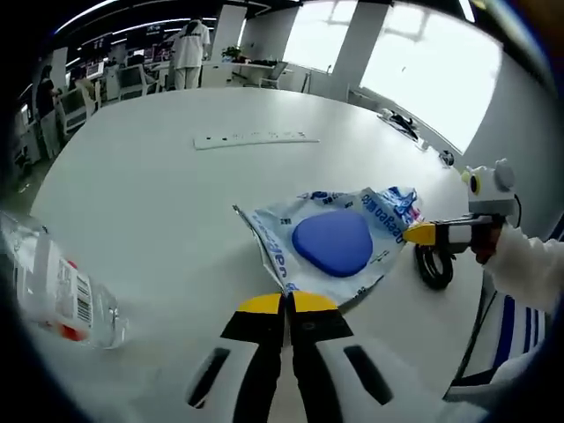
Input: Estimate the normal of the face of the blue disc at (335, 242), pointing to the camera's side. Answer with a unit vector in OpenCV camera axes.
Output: (0.33, -0.56, -0.76)
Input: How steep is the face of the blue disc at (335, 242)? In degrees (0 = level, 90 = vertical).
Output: 9°
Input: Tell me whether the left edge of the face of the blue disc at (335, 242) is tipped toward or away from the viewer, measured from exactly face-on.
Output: Toward the viewer
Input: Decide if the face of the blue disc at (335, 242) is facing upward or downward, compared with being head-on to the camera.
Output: Upward
